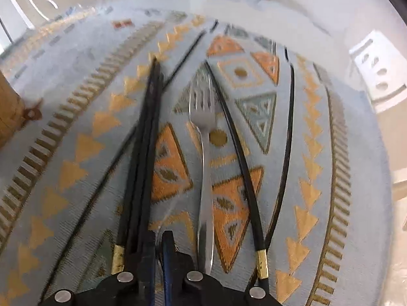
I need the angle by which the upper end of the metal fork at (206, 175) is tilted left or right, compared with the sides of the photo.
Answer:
left by 1°
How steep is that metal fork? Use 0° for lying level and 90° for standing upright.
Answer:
1°
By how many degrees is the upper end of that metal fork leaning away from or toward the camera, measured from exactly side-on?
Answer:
away from the camera by 30°
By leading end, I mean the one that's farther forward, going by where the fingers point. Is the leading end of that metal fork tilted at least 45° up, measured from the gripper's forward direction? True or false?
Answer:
true
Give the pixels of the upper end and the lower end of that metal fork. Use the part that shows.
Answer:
(199, 76) and (204, 273)
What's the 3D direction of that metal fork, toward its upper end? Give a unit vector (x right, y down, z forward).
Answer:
(-0.03, -0.87, 0.49)
